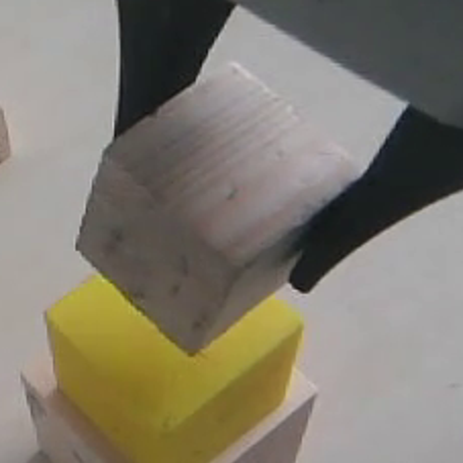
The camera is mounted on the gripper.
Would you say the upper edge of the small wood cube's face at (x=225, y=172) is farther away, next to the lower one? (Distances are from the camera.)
yes

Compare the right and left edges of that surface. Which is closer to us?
the left edge

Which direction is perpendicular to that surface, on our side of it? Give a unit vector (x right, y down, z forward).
x=0.23, y=-0.49, z=-0.84

